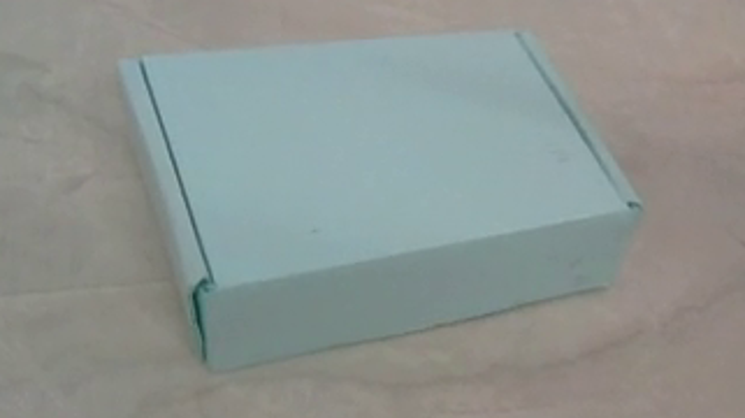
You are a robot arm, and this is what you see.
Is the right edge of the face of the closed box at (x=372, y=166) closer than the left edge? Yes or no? No.
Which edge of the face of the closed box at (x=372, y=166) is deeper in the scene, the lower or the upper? The upper edge.
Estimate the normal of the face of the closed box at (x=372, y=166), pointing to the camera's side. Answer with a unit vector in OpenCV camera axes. [0.10, -0.68, -0.73]
